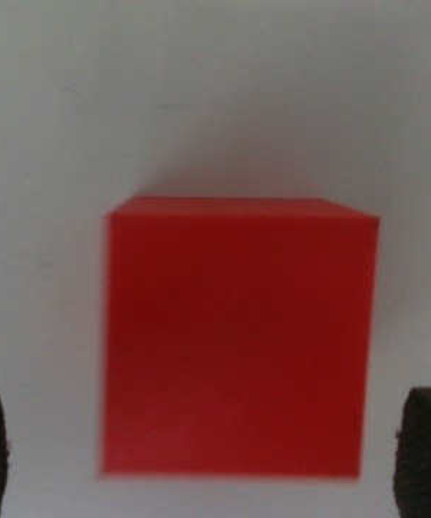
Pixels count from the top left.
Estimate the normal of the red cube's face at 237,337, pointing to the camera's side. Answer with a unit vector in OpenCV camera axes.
[0.05, 0.08, -1.00]

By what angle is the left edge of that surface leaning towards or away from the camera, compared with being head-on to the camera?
Towards by 5 degrees.

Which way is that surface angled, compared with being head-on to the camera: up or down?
Down.

